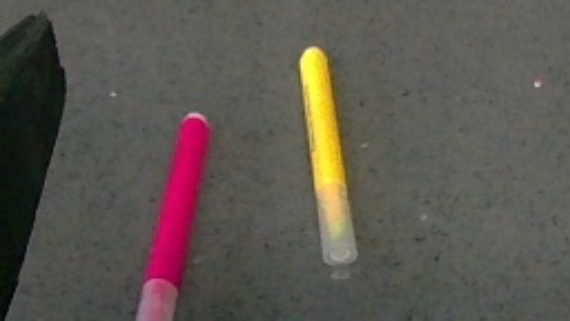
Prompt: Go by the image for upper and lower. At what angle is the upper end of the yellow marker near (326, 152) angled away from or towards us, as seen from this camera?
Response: Away by 38 deg

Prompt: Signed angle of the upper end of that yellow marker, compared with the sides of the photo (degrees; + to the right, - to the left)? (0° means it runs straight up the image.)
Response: -8

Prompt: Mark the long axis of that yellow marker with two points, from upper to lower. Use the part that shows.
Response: (311, 47) and (341, 264)

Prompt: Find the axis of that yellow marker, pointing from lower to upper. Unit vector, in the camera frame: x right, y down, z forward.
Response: x=-0.08, y=-0.79, z=0.60

